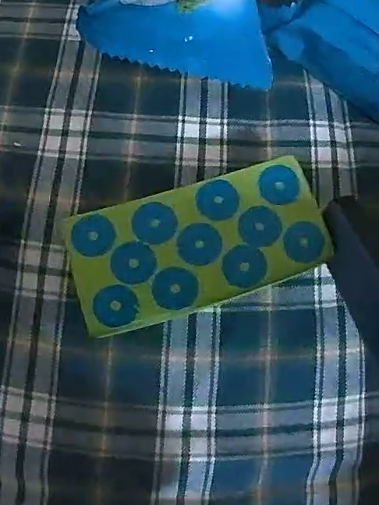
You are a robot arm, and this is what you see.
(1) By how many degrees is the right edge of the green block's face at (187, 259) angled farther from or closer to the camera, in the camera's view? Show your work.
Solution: Normal (right, down, forward): x=-0.05, y=-0.12, z=-0.99
Result: Closer to the camera by 3 degrees
